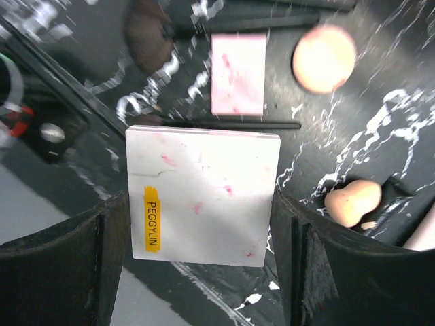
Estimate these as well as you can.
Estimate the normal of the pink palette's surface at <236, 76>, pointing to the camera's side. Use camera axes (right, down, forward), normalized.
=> x=-0.07, y=0.18, z=-0.98
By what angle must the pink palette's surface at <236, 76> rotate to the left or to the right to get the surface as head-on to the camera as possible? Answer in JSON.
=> {"turn": "none", "degrees": 0}
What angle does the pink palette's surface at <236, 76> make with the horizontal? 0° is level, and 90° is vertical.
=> 1 deg.
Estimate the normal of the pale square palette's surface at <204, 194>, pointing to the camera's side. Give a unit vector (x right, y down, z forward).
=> x=0.00, y=0.28, z=-0.96
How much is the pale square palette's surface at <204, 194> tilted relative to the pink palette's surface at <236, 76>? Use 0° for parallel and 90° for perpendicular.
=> 7 deg.
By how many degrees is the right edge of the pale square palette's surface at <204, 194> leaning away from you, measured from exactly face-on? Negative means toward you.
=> -3
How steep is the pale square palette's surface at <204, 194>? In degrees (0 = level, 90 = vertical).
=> 6 deg.
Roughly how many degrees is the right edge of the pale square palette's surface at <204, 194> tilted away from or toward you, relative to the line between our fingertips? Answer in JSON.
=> {"direction": "toward", "degrees": 1}
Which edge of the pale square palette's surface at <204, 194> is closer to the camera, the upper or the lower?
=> Upper.
